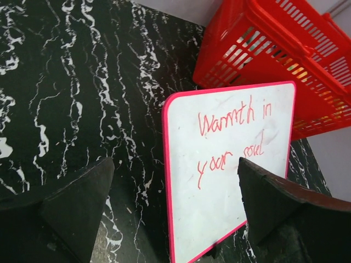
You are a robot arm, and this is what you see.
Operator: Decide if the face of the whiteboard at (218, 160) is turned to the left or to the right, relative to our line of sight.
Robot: right
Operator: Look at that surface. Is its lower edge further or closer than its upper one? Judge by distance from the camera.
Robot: further
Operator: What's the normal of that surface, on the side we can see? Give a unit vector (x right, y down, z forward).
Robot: (0.61, 0.19, -0.77)
